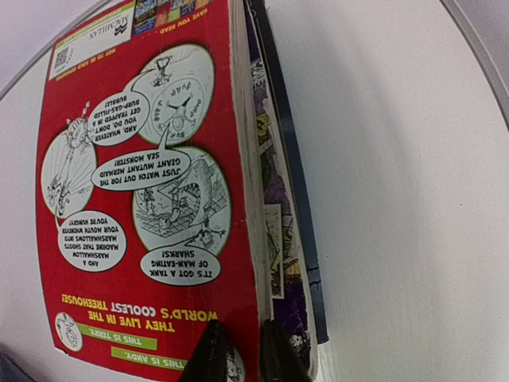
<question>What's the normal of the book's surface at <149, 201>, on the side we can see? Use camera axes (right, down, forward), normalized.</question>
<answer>[-0.25, -0.05, -0.97]</answer>
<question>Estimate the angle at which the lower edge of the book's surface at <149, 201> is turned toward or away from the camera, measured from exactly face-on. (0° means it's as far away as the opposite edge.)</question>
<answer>1° toward.</answer>
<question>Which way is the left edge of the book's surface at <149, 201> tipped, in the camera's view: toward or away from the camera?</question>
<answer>Away.</answer>
